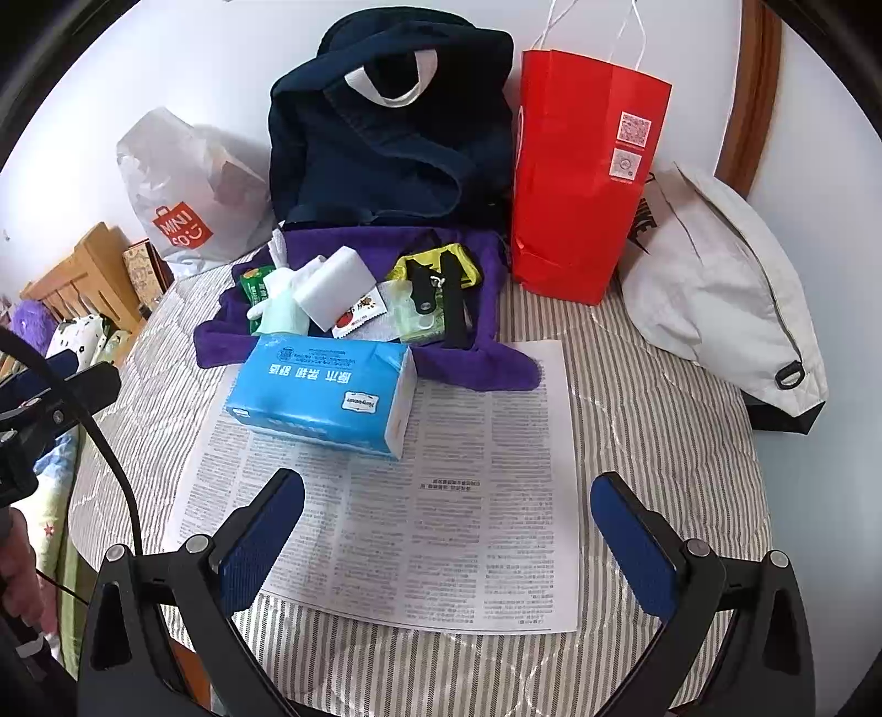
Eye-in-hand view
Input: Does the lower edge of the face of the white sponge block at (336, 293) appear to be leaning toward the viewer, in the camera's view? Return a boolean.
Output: false
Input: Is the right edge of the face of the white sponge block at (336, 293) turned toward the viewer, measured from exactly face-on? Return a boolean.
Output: false
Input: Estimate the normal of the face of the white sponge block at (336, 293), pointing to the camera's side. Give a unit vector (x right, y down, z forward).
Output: [0.61, 0.43, -0.67]
